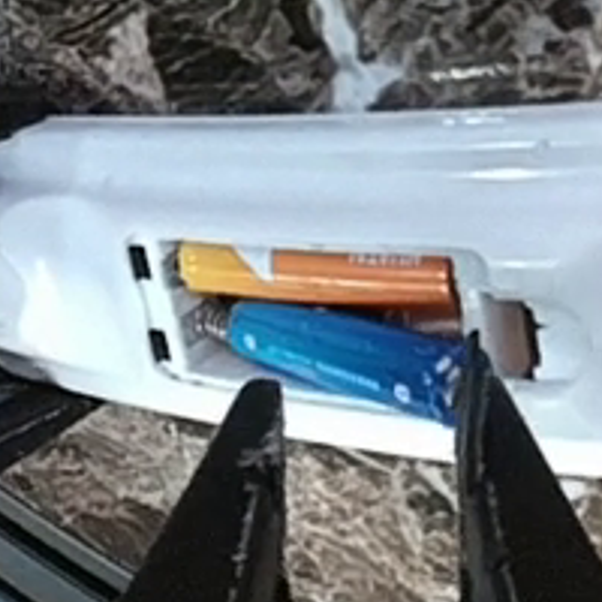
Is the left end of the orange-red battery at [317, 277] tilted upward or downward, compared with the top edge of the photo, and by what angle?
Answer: Up by 4°
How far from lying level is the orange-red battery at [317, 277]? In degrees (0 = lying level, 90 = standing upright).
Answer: 1°
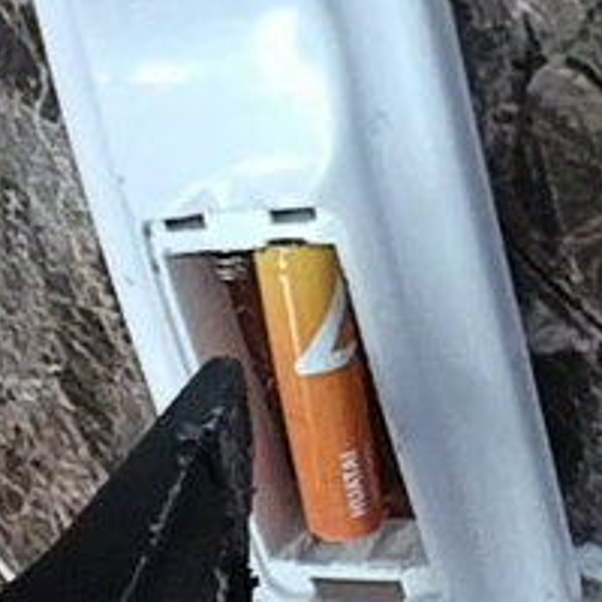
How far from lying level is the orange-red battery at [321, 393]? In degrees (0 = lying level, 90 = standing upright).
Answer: 0°
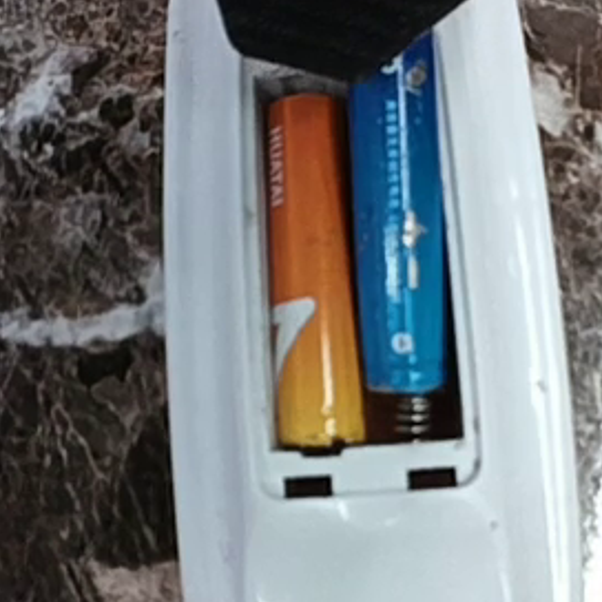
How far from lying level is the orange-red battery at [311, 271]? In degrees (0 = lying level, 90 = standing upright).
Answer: 1°
